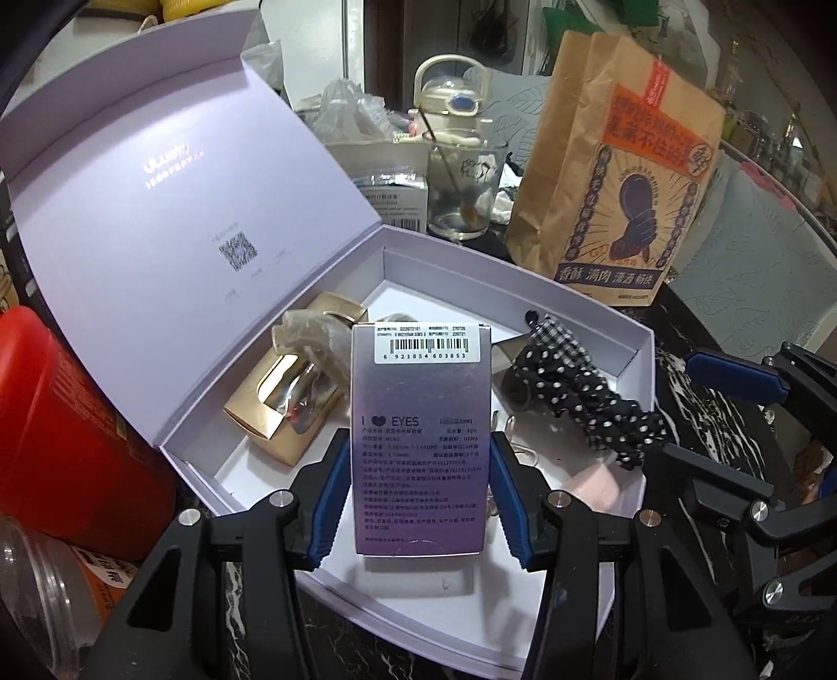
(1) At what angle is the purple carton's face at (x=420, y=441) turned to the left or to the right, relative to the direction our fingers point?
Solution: right by 2°
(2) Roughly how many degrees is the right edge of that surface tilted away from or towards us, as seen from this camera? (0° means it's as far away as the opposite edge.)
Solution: away by 3°
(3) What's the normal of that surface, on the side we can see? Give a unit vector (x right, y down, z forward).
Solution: x=0.05, y=-0.18, z=-0.98
